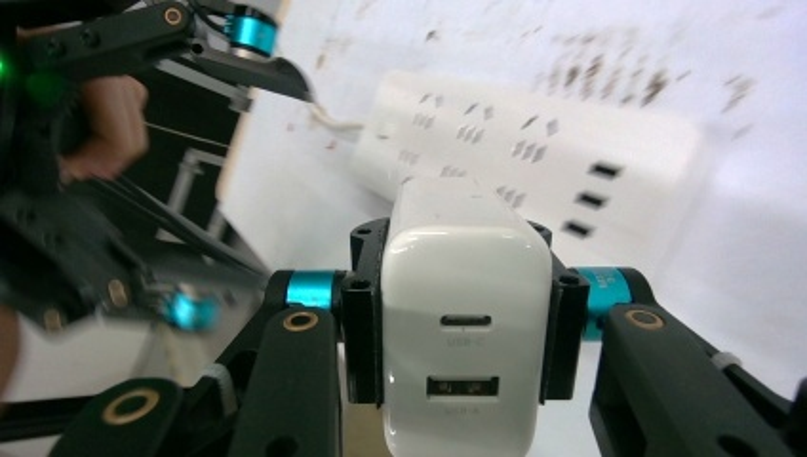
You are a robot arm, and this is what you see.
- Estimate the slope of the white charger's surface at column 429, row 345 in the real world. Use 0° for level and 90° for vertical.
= 54 deg
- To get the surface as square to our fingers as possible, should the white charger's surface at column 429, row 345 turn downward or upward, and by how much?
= turn it upward by 2 deg
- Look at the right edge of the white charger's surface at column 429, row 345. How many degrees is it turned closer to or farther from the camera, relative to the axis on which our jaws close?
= closer to the camera by 1 deg
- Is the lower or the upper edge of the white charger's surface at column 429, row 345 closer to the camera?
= the upper edge
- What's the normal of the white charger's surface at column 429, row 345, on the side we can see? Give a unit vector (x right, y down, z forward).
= [-0.01, 0.33, -0.94]
